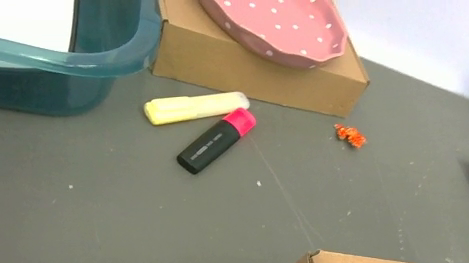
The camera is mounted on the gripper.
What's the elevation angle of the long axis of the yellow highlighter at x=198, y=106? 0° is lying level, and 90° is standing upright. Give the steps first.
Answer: Ends: right x=248, y=99; left x=145, y=114
Axis, left to right (right, down, forward): x=0.77, y=-0.18, z=0.61
Up: x=0.36, y=-0.66, z=-0.66
Result: 1°
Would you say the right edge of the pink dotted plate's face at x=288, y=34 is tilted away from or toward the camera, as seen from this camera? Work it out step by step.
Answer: Normal (right, down, forward): x=0.36, y=-0.67, z=-0.65
Result: Away from the camera
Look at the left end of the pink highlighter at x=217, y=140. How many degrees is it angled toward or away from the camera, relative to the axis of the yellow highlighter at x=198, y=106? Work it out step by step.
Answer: Ends: left x=183, y=167; right x=250, y=112
Axis, right to left (right, down, forward): x=-0.56, y=0.47, z=-0.68
Other ends: left x=145, y=114; right x=248, y=99
Other axis, right to left: x=-0.77, y=0.18, z=-0.61
Result: 5° toward the camera
